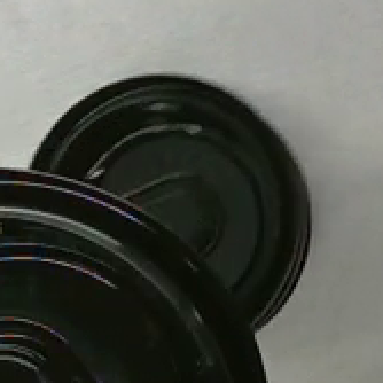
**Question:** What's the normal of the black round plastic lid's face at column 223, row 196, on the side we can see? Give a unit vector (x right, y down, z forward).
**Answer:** (-0.13, -0.02, -0.99)

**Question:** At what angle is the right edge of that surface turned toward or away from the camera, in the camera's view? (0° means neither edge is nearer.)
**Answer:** 5 degrees toward

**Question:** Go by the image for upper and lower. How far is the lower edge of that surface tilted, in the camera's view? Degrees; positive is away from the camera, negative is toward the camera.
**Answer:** -1

